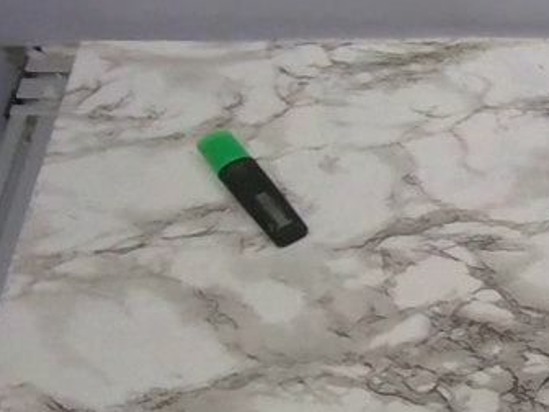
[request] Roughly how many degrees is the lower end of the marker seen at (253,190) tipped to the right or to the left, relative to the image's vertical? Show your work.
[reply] Ends: lower (296,241); upper (207,134)
Result: To the right by 40 degrees
